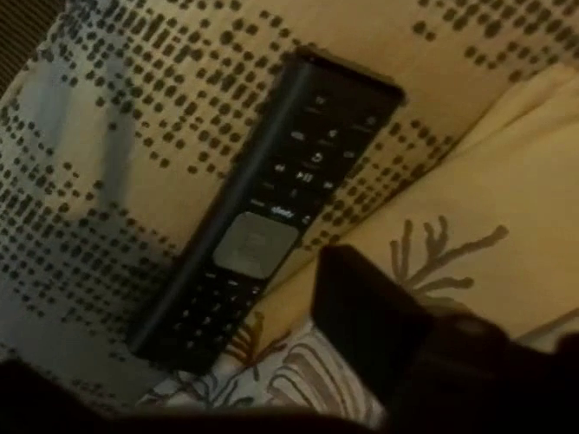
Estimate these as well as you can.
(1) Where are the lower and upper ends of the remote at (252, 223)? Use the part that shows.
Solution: (158, 370) and (353, 64)
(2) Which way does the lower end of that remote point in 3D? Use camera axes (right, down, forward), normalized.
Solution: x=-0.50, y=0.80, z=0.33
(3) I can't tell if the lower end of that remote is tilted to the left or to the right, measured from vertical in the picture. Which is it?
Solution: to the left
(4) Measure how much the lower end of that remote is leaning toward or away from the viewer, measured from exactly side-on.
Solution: 23° away from the viewer
